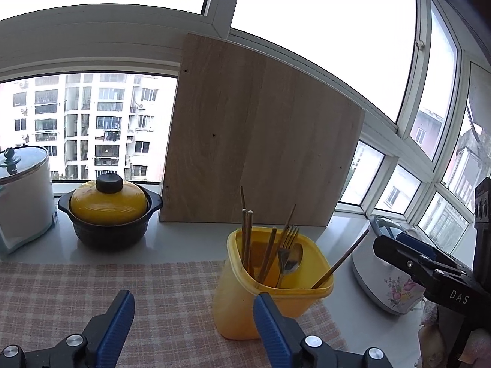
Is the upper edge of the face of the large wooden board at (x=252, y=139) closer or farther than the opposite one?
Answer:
Closer.
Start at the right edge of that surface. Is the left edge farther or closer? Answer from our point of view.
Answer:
Closer.
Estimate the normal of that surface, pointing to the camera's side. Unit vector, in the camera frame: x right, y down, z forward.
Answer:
x=0.44, y=0.37, z=-0.82
